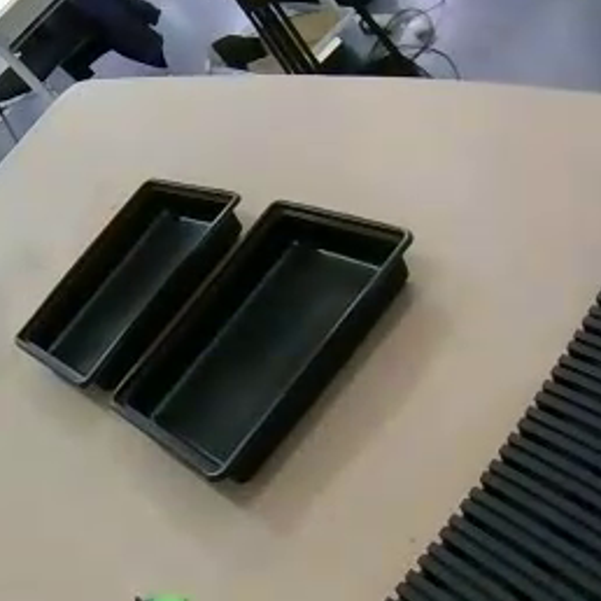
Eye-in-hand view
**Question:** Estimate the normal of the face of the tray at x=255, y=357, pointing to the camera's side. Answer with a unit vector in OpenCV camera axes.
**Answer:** x=-0.48, y=-0.63, z=-0.60

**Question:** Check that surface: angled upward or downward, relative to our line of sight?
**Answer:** Up

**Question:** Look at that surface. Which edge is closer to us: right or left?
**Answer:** Right

